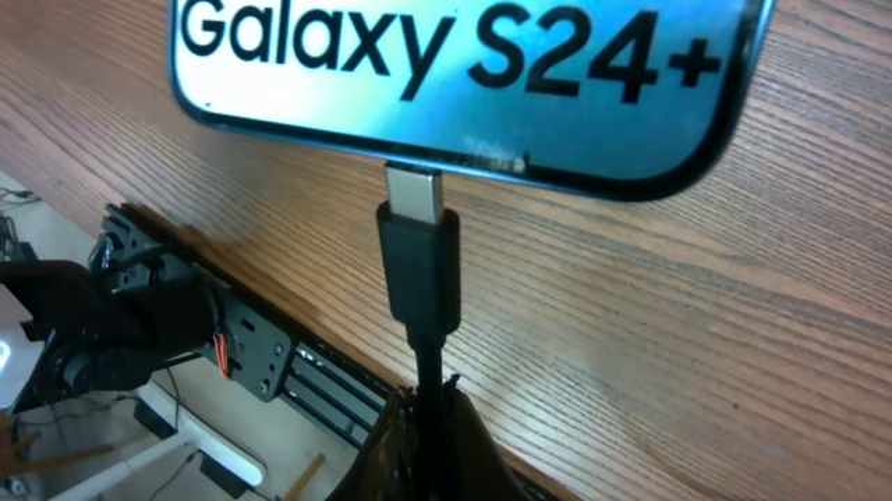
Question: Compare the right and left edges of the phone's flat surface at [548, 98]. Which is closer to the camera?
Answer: right

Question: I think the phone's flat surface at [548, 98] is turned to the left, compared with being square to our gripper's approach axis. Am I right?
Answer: yes

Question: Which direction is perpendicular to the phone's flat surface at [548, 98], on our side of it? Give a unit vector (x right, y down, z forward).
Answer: [-0.35, 0.13, -0.93]

